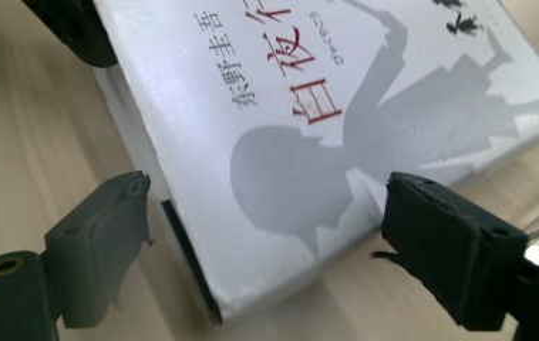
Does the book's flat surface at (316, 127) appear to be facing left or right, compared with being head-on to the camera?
right
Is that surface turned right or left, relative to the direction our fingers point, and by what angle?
right by 19°
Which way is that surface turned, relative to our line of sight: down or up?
up
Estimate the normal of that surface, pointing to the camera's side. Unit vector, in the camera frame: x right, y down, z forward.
(0.38, -0.26, -0.89)
